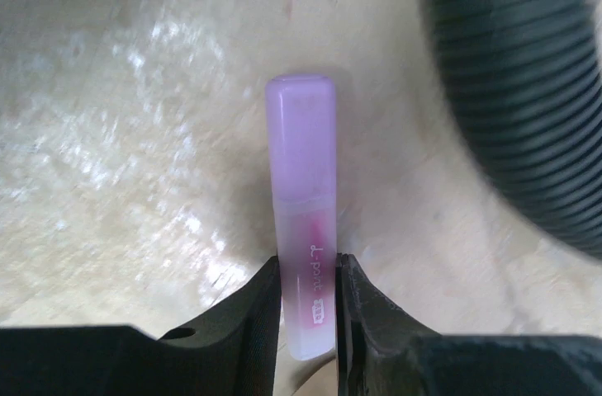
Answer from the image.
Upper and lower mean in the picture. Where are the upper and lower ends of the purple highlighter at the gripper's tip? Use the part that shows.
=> (301, 74) and (308, 359)
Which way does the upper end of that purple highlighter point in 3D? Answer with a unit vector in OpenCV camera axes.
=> (-0.02, -0.93, -0.36)
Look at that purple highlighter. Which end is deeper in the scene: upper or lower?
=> lower
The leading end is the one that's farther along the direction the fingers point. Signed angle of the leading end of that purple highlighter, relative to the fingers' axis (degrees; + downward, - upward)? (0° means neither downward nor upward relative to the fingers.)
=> -63
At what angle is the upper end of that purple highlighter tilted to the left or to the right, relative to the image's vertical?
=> 1° left
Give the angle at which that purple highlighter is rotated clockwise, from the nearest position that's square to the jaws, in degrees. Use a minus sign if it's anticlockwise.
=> 0
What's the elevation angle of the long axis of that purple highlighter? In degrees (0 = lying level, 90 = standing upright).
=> 0°
